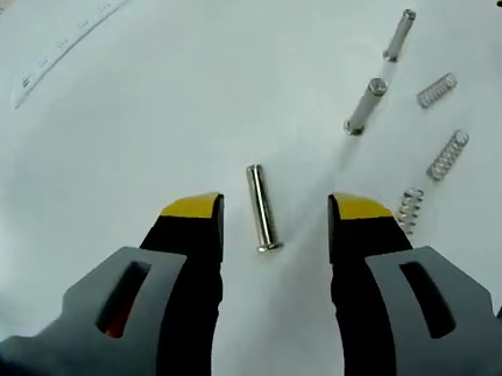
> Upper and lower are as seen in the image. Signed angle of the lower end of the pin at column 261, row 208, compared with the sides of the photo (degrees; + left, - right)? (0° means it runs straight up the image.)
-11
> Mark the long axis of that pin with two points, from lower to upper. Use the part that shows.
column 269, row 250 and column 253, row 164
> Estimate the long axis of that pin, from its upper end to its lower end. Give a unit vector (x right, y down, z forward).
(0.16, 0.96, -0.21)
